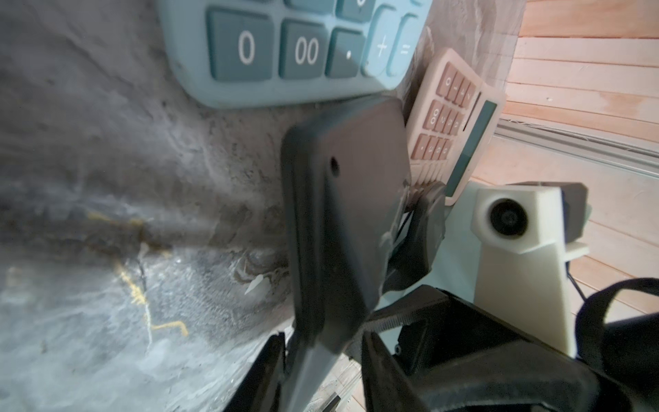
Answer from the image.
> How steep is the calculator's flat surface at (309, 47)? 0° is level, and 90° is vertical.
5 deg.
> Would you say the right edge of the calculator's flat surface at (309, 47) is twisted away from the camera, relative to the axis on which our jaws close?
Yes.
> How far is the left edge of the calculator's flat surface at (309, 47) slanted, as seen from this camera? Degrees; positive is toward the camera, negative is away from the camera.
41
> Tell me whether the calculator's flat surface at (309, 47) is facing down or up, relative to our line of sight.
Down.
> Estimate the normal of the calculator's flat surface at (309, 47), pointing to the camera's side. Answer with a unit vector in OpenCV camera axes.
[0.69, 0.52, -0.50]
